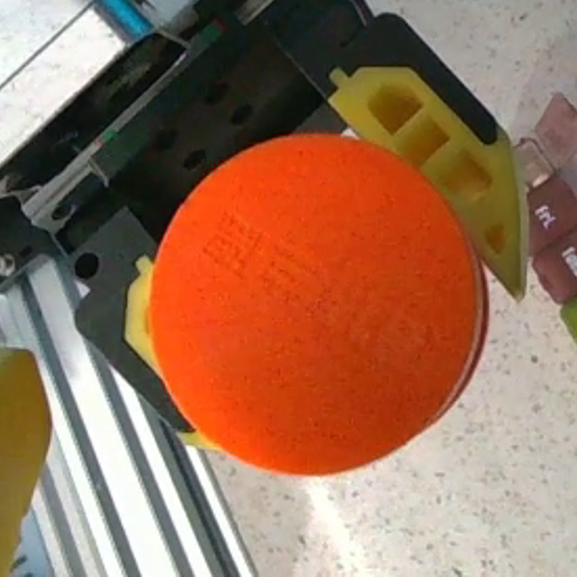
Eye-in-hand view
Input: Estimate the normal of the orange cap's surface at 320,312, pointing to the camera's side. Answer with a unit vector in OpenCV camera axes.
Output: [-0.19, 0.06, -0.98]
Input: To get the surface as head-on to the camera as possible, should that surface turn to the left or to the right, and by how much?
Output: Turn it 9° to the right.
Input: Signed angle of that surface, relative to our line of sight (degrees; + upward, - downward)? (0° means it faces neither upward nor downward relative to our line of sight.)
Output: -5
